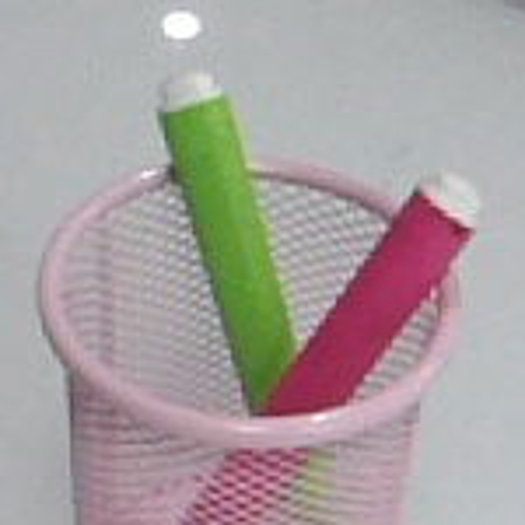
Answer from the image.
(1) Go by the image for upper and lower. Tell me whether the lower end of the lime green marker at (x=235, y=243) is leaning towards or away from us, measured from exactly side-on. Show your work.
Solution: Ends: lower (x=279, y=404); upper (x=187, y=71)
Axis, upper to lower (right, down, forward): x=0.27, y=0.94, z=0.21
Result: away
